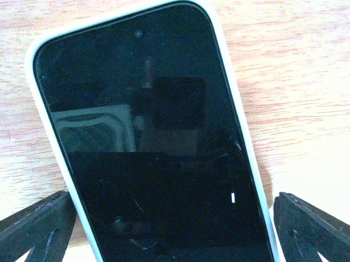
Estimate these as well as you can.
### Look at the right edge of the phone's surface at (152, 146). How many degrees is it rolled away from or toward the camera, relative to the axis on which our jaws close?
3° away from the camera

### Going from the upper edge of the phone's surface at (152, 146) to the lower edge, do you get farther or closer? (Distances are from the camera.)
farther

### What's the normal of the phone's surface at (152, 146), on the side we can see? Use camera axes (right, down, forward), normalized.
[0.04, 0.13, -0.99]

